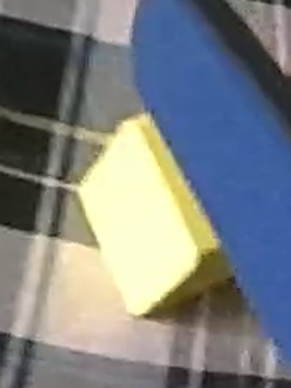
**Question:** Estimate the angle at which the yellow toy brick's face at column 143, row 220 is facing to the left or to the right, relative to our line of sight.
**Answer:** 58° left.

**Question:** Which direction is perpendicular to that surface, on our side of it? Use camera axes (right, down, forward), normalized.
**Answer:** [-0.81, 0.27, -0.51]

